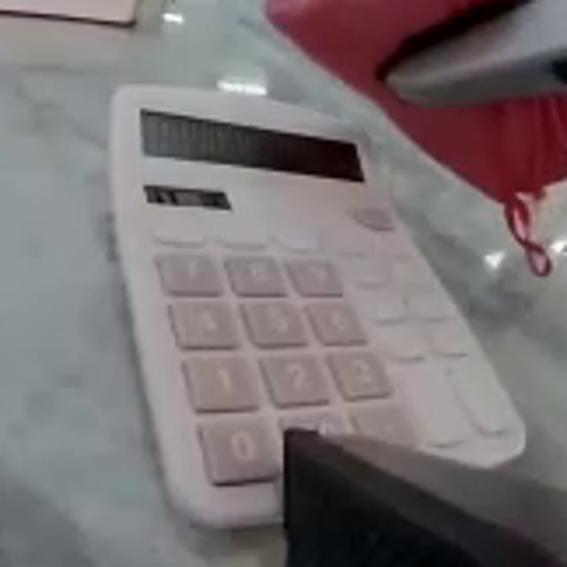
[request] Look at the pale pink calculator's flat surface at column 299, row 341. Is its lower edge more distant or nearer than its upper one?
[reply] Nearer
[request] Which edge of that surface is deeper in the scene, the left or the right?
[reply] Right
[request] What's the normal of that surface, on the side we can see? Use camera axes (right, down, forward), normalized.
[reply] [0.41, -0.63, -0.66]
